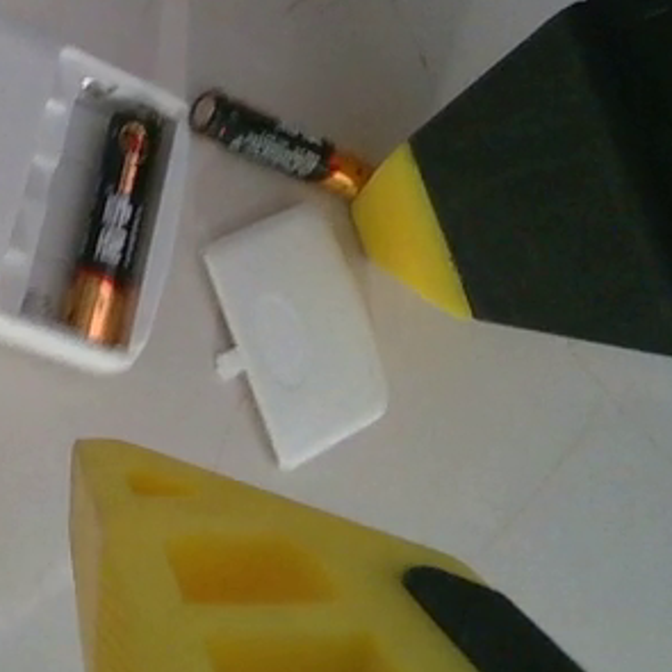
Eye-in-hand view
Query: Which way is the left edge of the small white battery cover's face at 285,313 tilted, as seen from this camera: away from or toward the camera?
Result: Toward the camera
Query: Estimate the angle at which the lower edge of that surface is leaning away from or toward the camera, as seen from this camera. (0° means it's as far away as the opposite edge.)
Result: 3 degrees toward the camera
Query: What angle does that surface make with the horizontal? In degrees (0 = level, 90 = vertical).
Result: 5 degrees
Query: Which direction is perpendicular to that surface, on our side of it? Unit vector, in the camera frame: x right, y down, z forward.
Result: [0.65, -0.02, -0.76]
